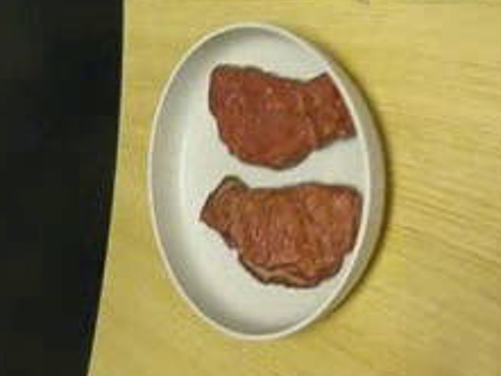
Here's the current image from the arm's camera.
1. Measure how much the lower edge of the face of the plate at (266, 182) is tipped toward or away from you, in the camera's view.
6° away
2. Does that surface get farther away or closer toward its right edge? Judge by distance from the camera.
closer
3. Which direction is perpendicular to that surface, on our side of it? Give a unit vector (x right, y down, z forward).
(-0.76, 0.07, -0.65)
